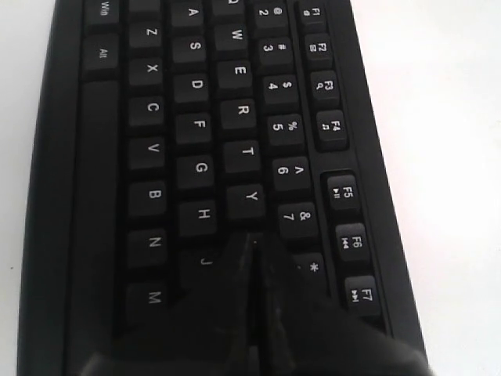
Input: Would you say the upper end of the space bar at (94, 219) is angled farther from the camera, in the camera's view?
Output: Yes
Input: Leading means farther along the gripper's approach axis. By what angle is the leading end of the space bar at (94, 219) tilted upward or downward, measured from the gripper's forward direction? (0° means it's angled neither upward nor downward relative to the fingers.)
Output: 50 degrees up
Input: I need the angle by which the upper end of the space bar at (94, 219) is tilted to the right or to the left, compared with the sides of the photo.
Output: 1 degree right
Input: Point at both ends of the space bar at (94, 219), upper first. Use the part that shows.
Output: (96, 79) and (90, 372)
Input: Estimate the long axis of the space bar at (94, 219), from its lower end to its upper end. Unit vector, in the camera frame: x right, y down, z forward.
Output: x=-0.11, y=-0.95, z=0.29
